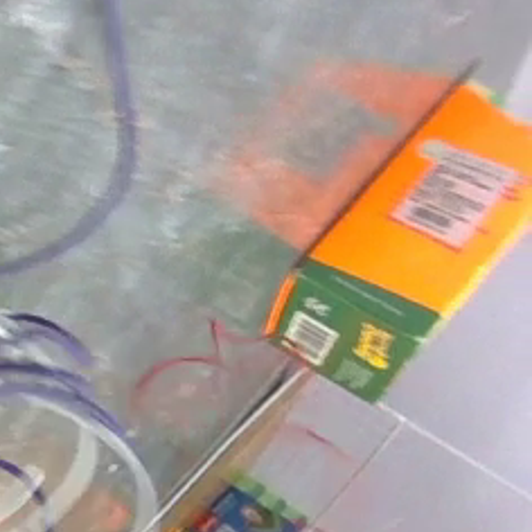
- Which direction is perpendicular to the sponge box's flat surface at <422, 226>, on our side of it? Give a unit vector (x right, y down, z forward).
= x=0.13, y=-0.56, z=-0.82
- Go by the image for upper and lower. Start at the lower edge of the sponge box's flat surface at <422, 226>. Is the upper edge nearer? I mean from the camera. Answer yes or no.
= No.
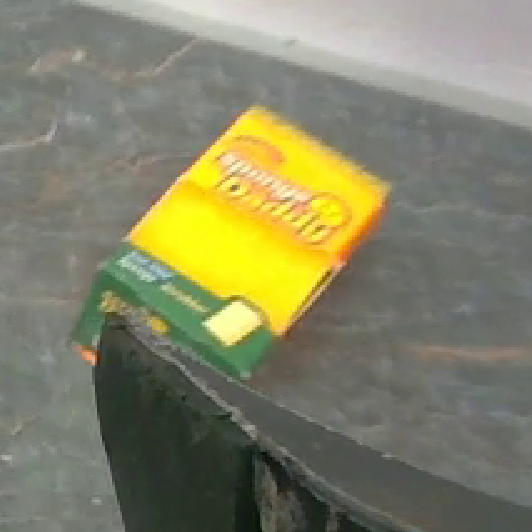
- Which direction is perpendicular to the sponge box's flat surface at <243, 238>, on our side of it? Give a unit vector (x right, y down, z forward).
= x=0.32, y=-0.53, z=-0.78
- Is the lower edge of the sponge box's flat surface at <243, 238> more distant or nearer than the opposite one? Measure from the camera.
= Nearer.
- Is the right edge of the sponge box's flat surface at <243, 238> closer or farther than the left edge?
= Farther.
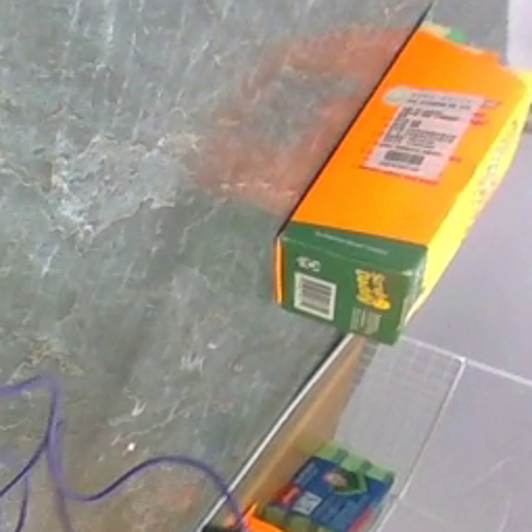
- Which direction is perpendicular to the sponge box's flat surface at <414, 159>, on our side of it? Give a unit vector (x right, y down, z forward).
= x=-0.07, y=-0.57, z=-0.82
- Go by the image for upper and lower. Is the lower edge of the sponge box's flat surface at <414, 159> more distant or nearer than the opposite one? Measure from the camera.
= Nearer.
